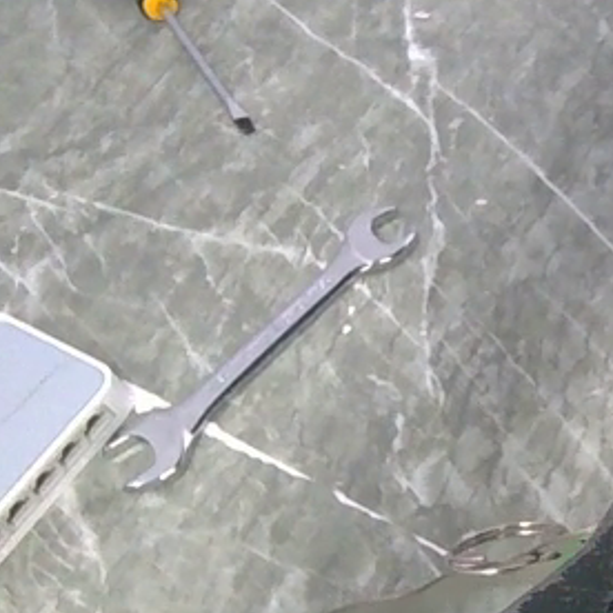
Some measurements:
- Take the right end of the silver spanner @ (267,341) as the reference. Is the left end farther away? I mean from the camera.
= no
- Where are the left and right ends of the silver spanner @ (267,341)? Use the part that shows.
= (118,480) and (402,216)
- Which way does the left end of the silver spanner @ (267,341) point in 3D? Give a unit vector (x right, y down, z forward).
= x=-0.69, y=0.69, z=-0.22
